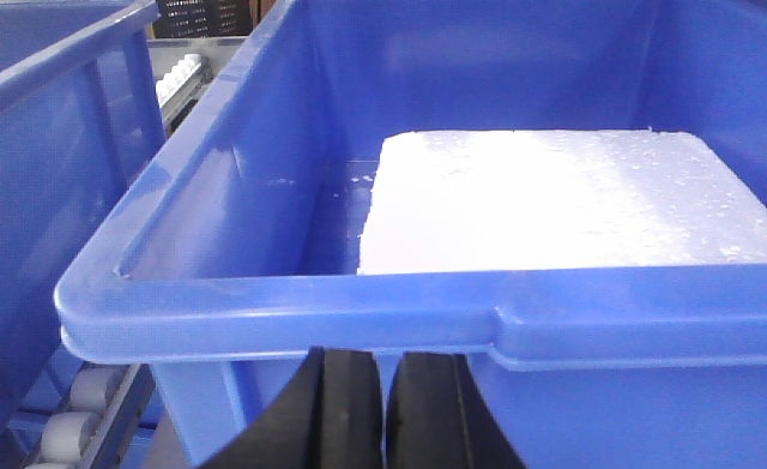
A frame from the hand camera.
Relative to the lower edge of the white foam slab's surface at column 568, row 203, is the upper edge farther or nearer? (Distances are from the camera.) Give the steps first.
Normal (right, down, forward): [-0.02, -0.86, -0.50]
Result: farther
